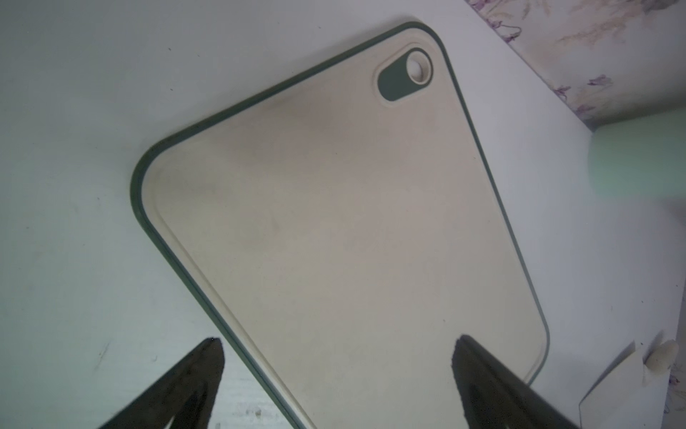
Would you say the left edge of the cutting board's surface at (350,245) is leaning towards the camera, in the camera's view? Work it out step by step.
Normal (right, down, forward): (0.38, -0.01, -0.93)
Result: Yes.

